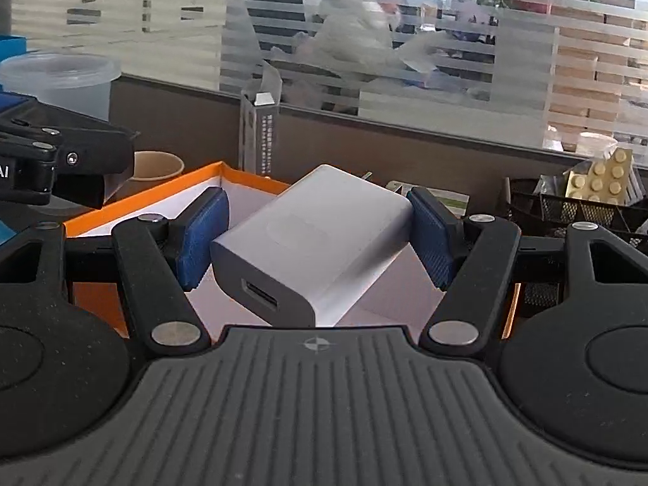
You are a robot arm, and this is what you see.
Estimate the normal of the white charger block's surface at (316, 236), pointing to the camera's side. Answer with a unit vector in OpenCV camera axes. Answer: x=0.07, y=-0.67, z=-0.74
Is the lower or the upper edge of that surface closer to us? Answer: lower
